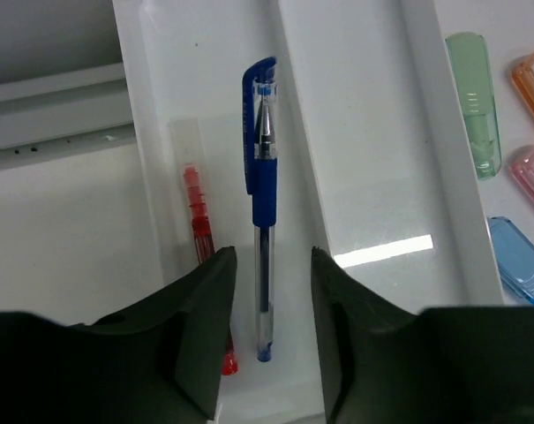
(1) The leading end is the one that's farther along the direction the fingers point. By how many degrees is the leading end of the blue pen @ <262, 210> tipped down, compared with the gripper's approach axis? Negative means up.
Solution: -73
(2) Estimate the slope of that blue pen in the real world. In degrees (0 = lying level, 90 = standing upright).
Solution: 35 deg
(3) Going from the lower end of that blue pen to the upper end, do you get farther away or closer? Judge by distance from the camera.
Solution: Closer
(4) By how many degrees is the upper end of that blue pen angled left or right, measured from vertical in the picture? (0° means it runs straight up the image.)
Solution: Left by 2 deg
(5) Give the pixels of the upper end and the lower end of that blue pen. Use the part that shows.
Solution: <258, 57> and <267, 361>
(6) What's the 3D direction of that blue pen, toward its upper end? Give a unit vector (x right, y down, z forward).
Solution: (-0.02, -0.84, -0.54)
